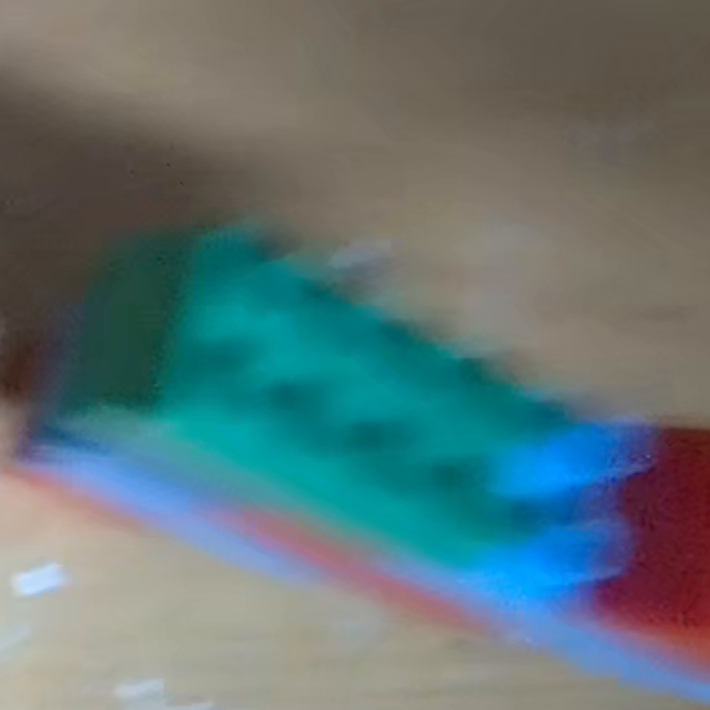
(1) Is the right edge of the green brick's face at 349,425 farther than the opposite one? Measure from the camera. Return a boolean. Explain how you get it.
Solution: Normal (right, down, forward): x=0.72, y=-0.02, z=-0.70
Result: true
